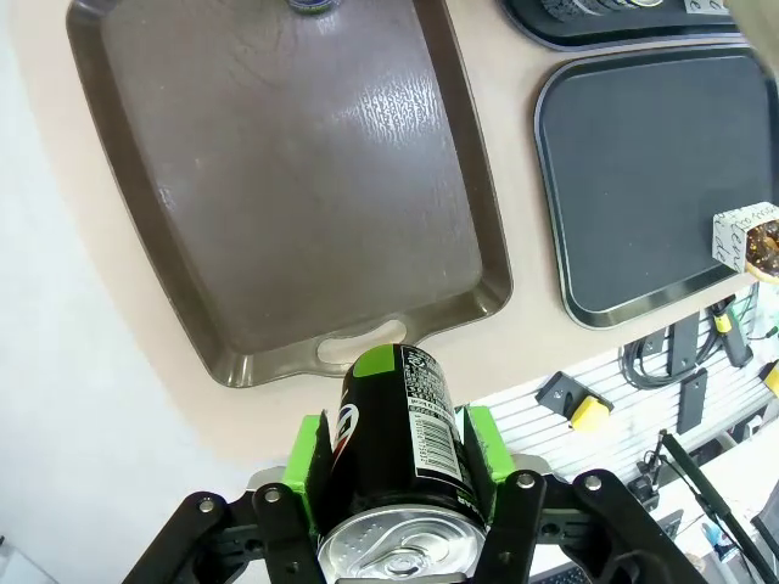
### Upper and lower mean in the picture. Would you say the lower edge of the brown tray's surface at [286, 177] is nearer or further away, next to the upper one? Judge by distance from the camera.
Further away.

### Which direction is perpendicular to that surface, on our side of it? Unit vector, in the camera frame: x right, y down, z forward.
x=0.09, y=0.42, z=-0.90

